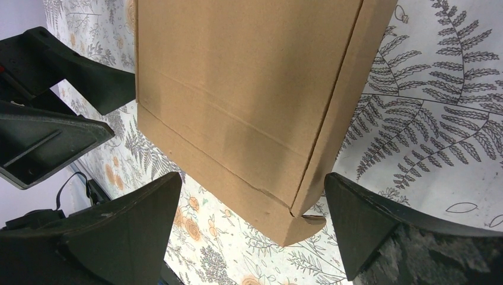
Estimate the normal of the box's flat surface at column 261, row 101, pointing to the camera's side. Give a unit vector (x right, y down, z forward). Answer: [-0.67, 0.20, -0.72]
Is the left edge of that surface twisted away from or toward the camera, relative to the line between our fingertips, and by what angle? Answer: 41° away
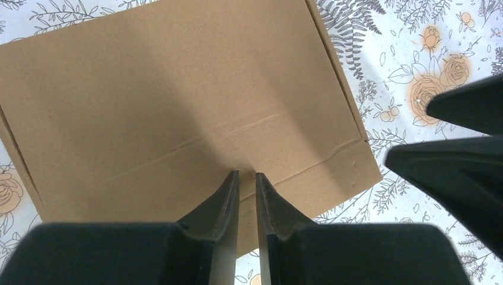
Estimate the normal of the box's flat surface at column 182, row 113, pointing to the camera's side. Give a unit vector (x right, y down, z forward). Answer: [0.17, -0.08, -0.98]
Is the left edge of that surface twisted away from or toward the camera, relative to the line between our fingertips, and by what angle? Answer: 10° toward
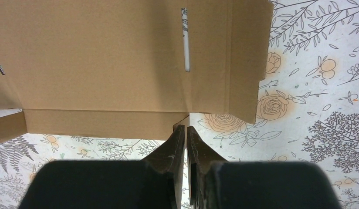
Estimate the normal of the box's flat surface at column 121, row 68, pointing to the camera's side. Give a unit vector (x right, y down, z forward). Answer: [-0.20, 0.41, -0.89]
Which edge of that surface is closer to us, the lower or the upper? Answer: upper
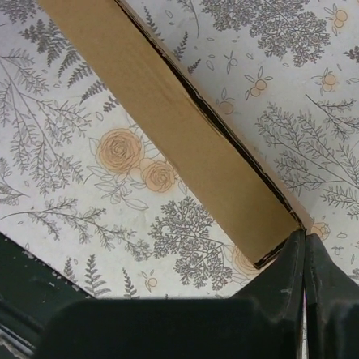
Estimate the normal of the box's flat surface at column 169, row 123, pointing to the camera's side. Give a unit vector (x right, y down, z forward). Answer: [-0.29, -0.09, -0.95]
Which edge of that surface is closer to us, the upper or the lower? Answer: lower
